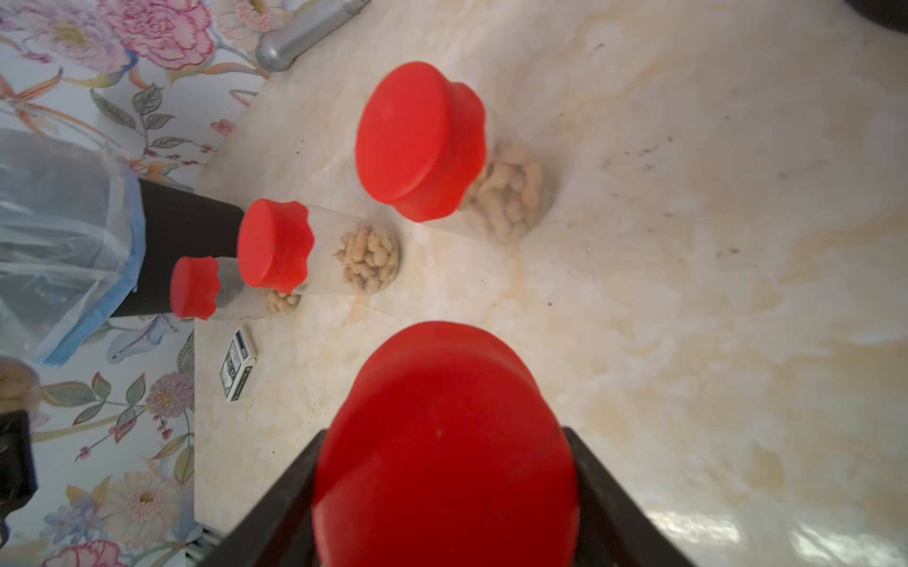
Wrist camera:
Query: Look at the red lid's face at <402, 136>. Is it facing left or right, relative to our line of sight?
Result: left
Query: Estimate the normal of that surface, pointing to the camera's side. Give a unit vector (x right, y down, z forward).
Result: [-0.57, -0.05, -0.82]
